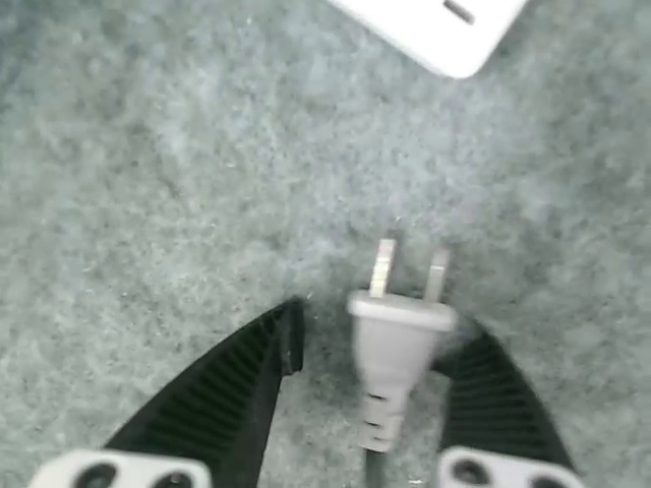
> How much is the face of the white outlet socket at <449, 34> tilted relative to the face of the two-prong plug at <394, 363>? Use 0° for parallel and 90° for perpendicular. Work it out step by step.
Normal (right, down, forward): (0.00, 0.47, -0.88)
Other normal: (-0.01, 0.38, -0.92)
Result: 6 deg.
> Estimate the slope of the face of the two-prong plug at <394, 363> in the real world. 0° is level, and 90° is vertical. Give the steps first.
Normal (right, down, forward): (-0.01, 0.38, -0.92)
Up: (0.02, 0.36, -0.93)
Result: 3 deg.
